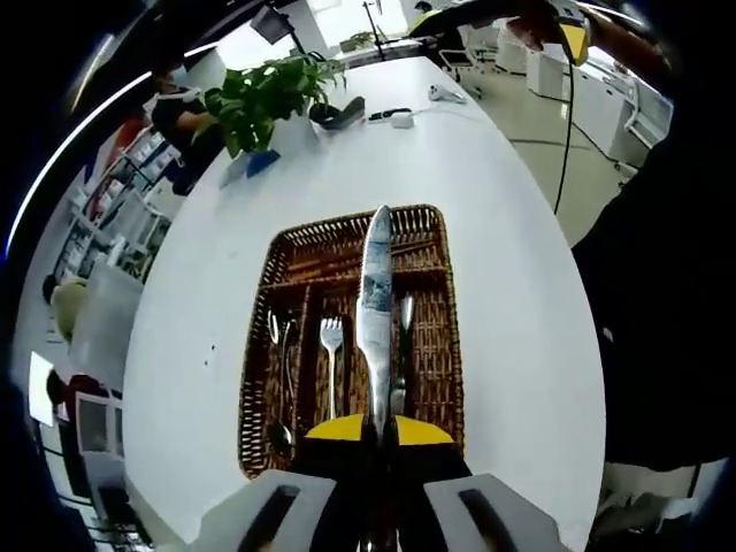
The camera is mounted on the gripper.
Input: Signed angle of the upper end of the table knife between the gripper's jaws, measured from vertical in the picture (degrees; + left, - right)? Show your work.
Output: Ends: upper (x=376, y=206); lower (x=379, y=444)
Result: 1
